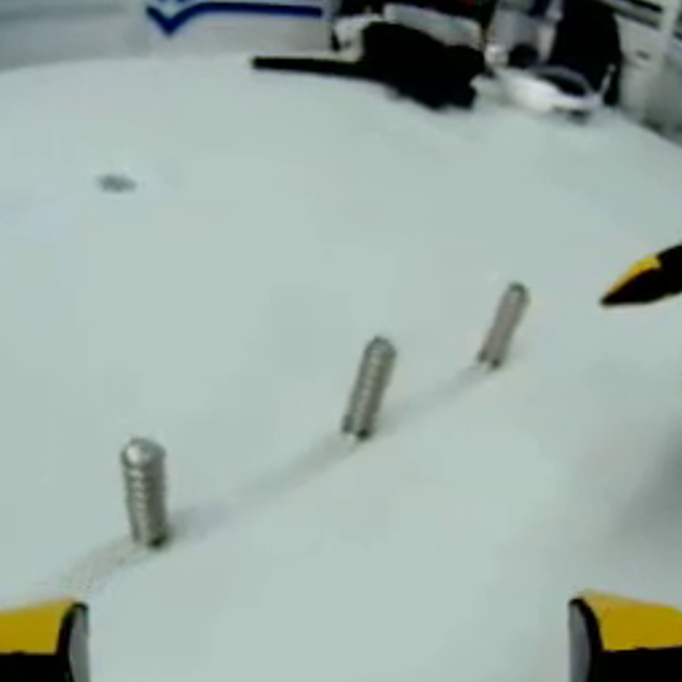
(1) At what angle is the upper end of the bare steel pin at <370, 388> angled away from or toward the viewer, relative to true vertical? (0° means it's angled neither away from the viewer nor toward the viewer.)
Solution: Away by 2°
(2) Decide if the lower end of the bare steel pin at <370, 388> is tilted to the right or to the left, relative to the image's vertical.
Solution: Left
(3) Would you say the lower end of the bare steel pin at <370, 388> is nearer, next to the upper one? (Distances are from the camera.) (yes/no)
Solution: No
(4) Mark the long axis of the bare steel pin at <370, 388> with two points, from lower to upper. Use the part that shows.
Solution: <354, 439> and <385, 338>
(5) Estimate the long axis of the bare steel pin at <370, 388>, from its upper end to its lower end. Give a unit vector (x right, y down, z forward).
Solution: x=-0.19, y=0.79, z=0.58
